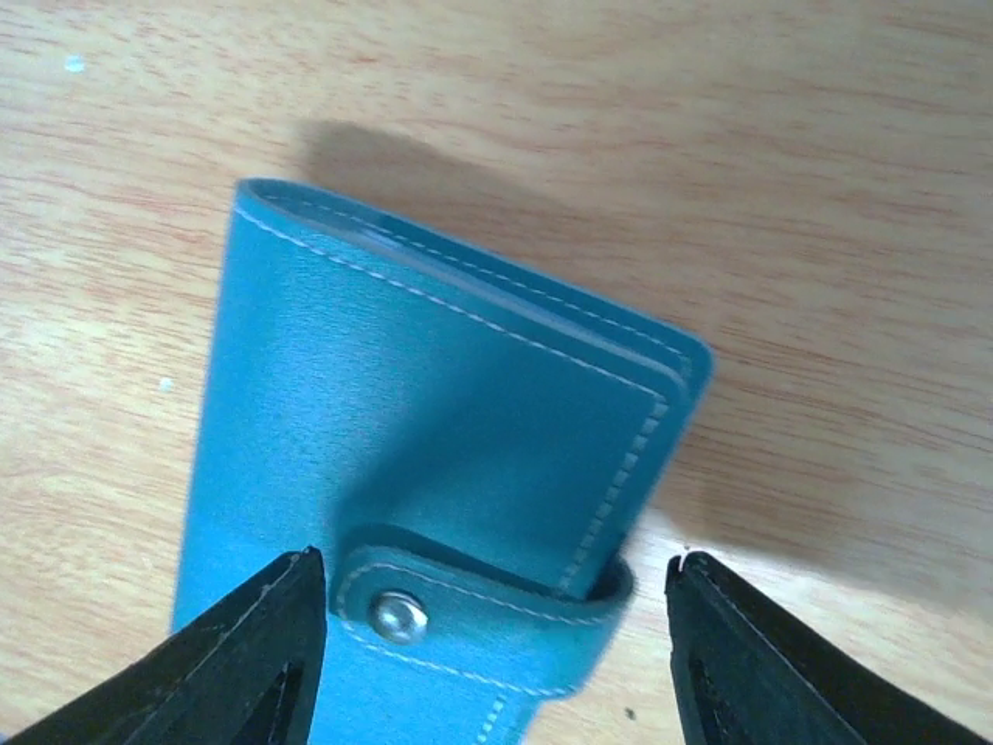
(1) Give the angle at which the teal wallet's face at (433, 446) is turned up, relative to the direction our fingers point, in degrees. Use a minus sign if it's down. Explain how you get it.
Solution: Normal (right, down, forward): [-0.22, 0.31, -0.92]
Fingers: [0.00, -0.44, 0.90]
Result: 8
